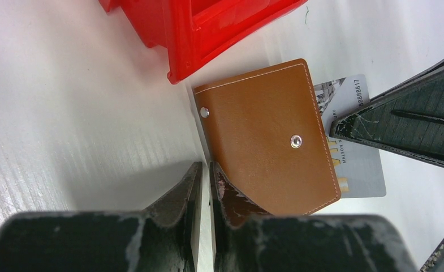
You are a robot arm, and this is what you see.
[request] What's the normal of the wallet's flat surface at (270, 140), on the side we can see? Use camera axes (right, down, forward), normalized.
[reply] (0.27, -0.02, -0.96)
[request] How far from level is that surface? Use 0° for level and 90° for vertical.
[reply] 16°.
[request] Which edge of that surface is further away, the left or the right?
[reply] Right.
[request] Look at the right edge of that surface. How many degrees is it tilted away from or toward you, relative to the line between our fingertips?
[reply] Away by 13°.
